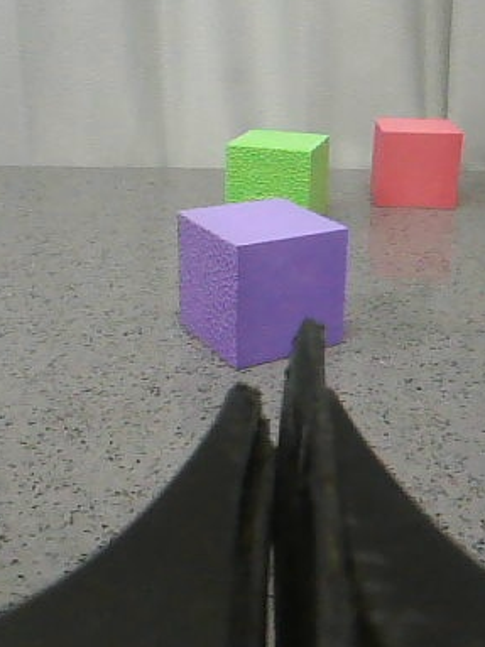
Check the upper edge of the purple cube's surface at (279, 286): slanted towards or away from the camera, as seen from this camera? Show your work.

Normal (right, down, forward): x=0.49, y=0.36, z=-0.80
Result: towards

